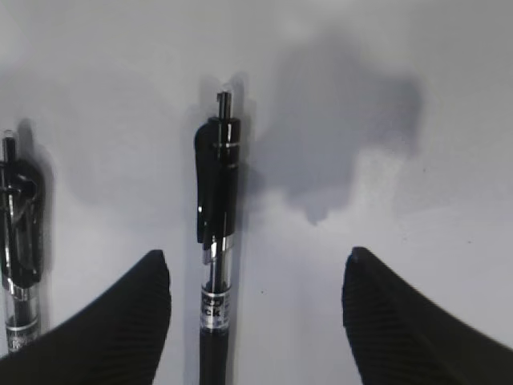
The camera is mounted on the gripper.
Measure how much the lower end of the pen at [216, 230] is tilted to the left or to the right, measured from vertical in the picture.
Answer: to the left by 1 degree
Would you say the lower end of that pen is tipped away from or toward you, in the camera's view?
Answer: away from me
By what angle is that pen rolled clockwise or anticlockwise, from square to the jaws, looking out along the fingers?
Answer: clockwise by 2 degrees
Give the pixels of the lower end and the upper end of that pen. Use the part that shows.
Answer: [214, 384] and [217, 91]
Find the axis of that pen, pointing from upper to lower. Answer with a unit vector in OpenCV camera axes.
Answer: (-0.04, 0.95, 0.31)
